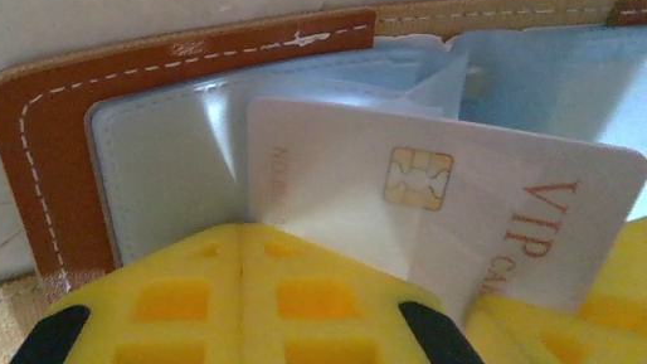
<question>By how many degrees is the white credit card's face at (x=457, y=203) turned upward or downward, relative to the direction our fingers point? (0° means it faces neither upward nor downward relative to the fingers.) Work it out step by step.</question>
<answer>Normal (right, down, forward): [-0.17, 0.63, -0.76]
Fingers: [-0.14, -0.63, 0.76]
Result: downward by 1 degree</answer>
